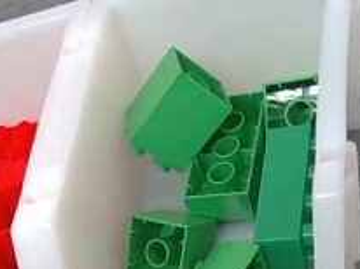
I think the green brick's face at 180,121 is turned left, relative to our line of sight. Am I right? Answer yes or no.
No
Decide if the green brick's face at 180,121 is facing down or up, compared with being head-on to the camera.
Down
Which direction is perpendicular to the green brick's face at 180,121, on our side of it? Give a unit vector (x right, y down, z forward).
x=0.22, y=0.36, z=-0.91
